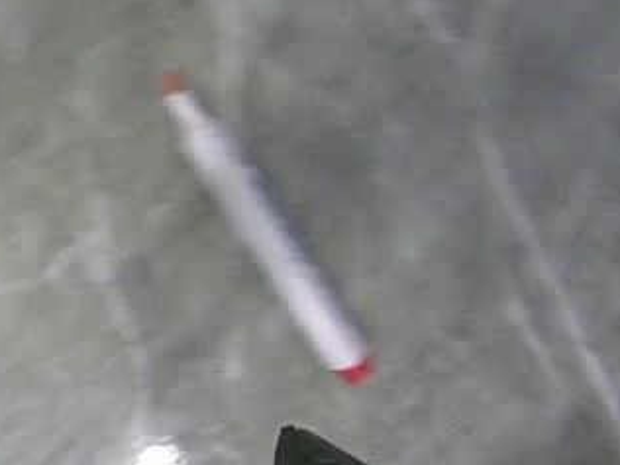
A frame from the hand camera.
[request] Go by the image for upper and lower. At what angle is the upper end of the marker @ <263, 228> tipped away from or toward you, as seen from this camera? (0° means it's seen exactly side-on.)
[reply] 5 degrees toward
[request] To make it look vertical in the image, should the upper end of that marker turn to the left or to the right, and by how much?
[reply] turn it 34 degrees right
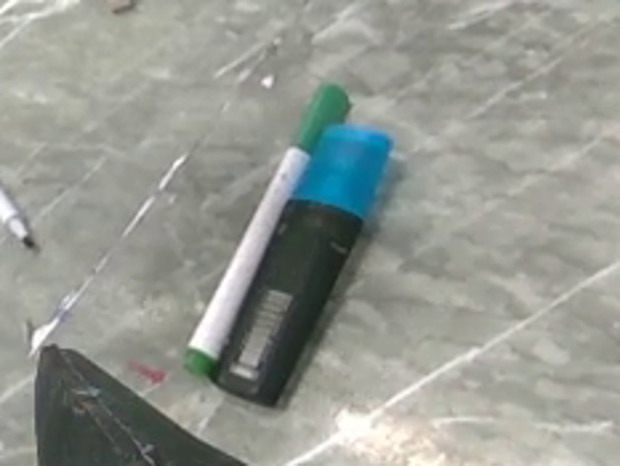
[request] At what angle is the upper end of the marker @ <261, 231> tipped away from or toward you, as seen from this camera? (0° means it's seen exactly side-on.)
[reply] 22 degrees away
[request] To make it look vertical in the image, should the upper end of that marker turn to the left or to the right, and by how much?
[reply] turn it 26 degrees left
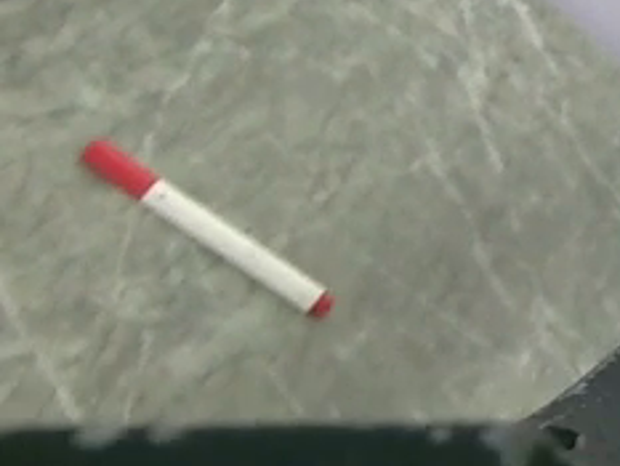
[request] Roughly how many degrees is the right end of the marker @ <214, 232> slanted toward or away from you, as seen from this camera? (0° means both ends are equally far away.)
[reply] 4 degrees toward
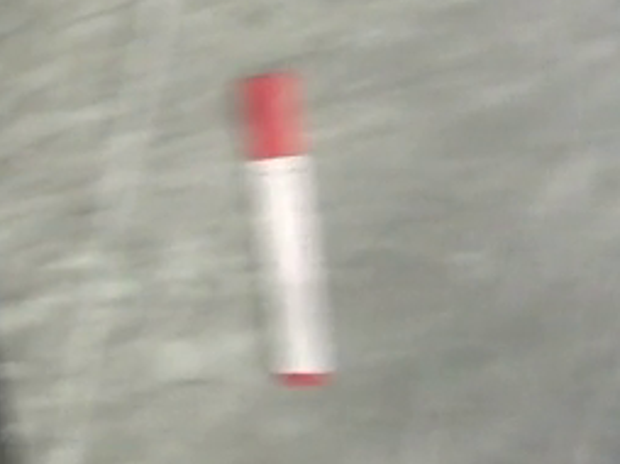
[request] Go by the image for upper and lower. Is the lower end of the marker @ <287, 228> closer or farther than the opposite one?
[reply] farther
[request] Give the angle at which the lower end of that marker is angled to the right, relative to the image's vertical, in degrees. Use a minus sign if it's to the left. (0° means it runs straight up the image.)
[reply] 7
